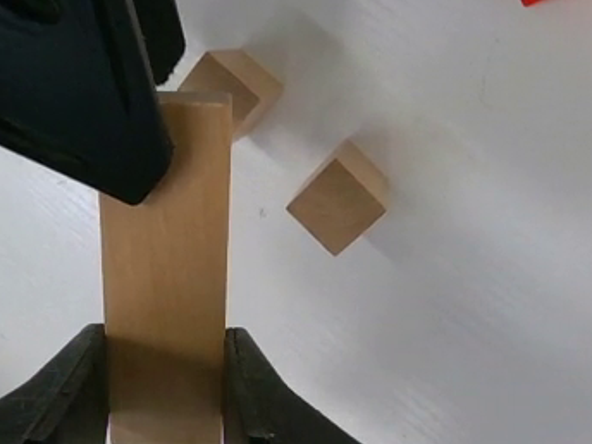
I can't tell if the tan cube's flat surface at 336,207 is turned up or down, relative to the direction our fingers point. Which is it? Up.
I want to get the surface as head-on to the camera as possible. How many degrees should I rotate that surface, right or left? Turn it right by 6 degrees.
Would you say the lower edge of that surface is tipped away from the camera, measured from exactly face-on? Yes.
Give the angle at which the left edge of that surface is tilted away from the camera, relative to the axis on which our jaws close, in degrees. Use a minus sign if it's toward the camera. 17
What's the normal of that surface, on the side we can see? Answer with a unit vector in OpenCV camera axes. (-0.16, 0.23, -0.96)
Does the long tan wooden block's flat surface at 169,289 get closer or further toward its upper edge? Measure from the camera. Closer.
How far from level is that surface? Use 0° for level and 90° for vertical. 15 degrees.
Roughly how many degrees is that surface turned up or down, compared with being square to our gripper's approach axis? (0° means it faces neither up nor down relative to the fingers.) Up by 31 degrees.
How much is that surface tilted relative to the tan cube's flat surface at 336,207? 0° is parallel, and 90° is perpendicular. 16 degrees.
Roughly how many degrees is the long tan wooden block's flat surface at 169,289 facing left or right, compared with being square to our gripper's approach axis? Left by 2 degrees.
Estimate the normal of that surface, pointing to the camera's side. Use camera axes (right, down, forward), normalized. (0.11, 0.28, -0.96)
